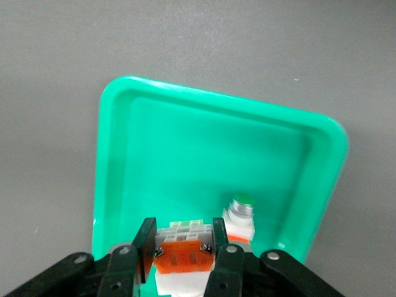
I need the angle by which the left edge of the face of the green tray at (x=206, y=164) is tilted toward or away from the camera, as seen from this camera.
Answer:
6° away from the camera
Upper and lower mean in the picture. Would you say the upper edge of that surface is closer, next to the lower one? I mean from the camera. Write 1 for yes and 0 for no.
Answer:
1
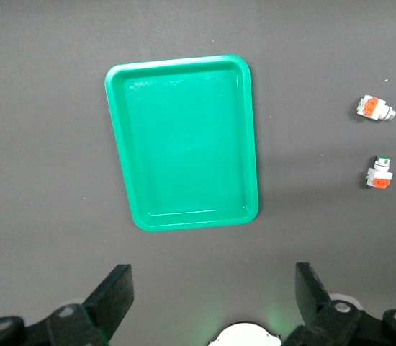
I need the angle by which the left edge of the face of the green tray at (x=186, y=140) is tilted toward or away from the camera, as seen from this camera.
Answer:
8° away from the camera
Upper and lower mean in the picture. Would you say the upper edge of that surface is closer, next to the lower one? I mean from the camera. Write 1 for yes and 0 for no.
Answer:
1
